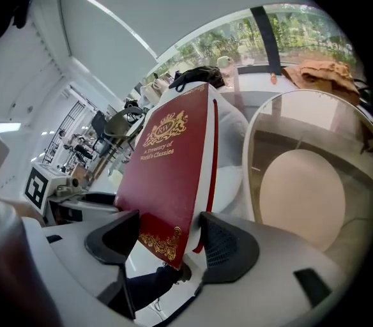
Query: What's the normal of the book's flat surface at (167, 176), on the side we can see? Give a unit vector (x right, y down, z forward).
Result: x=-0.49, y=-0.41, z=-0.77
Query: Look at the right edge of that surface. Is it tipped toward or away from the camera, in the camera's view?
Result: Toward the camera
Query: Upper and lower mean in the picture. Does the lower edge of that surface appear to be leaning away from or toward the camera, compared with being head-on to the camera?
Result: Toward the camera
